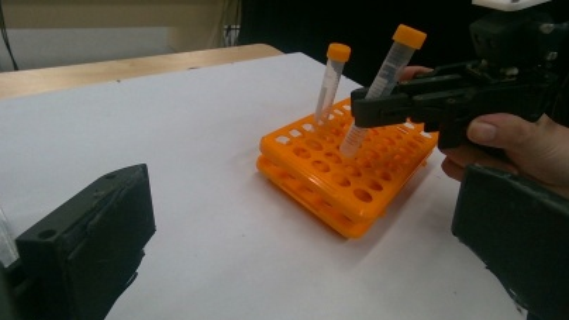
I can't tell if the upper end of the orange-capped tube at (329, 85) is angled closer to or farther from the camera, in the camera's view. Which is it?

closer to the camera

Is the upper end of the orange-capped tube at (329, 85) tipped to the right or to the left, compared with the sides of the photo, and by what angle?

16° to the right

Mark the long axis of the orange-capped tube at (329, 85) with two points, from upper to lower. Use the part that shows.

(341, 44) and (318, 123)

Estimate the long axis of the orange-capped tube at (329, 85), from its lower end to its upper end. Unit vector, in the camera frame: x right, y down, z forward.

[0.17, -0.80, -0.58]

